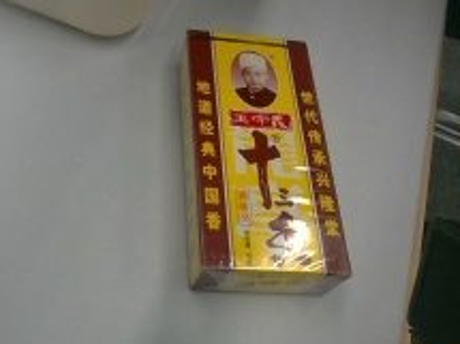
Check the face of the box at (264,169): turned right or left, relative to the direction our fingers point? Right.
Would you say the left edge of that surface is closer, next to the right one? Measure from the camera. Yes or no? Yes.
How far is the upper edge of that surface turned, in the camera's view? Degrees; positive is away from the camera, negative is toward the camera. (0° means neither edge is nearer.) 35
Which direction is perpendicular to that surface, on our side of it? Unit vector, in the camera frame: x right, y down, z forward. (0.27, -0.55, -0.79)
